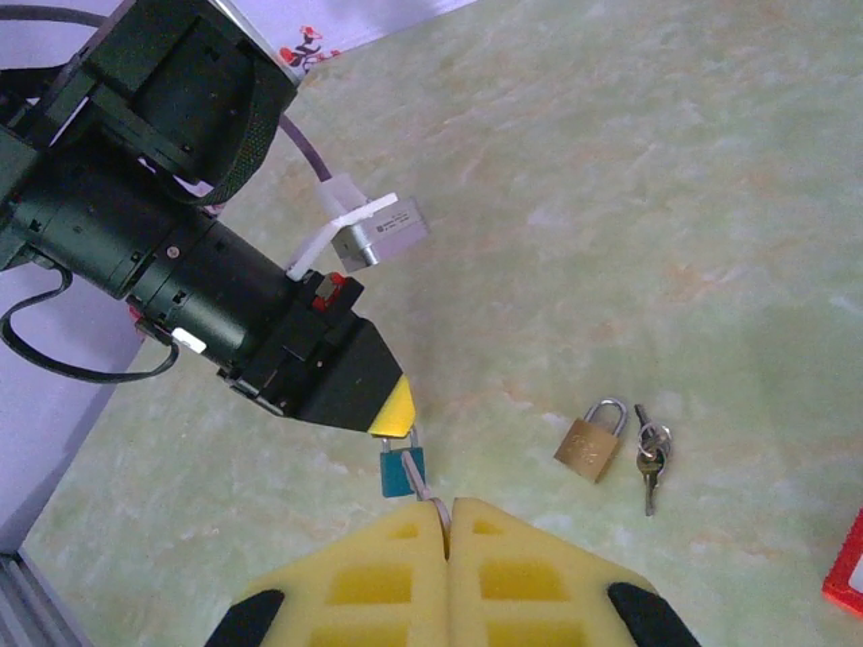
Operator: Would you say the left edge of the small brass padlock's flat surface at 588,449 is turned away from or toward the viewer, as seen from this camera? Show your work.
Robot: Normal (right, down, forward): [-0.55, -0.47, -0.69]
Result: away
